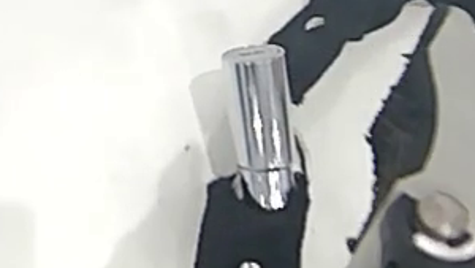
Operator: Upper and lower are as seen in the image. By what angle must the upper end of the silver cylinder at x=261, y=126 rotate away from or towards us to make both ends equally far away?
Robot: turn it away from us by 15°
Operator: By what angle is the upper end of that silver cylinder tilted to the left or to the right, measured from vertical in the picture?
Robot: to the left by 5°
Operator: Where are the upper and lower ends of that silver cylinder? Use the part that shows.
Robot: x=253, y=46 and x=269, y=210
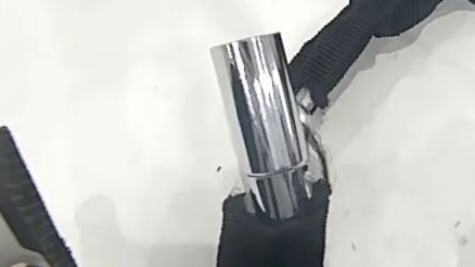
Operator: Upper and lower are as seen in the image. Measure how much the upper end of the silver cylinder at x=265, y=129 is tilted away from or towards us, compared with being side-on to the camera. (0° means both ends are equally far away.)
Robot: towards us by 3°
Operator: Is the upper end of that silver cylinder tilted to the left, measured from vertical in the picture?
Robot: yes
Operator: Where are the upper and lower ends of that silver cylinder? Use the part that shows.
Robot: x=243, y=38 and x=286, y=218
